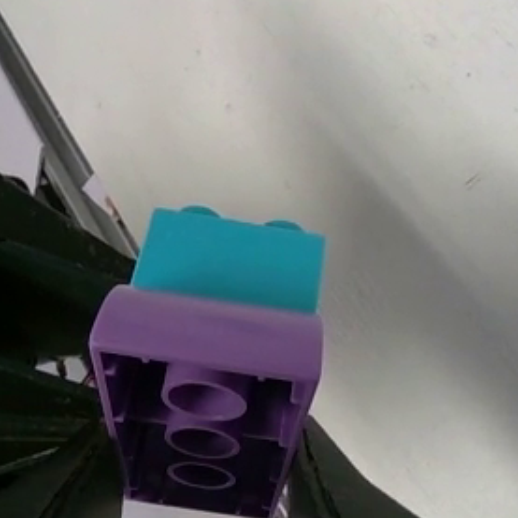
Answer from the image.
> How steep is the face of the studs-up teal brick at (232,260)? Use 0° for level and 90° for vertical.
74°
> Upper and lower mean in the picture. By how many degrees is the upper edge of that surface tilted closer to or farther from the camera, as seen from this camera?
38° farther
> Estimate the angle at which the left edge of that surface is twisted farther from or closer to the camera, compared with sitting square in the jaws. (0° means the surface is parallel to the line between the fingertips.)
4° closer
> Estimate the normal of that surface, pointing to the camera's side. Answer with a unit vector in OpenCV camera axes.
x=0.09, y=-0.62, z=-0.78
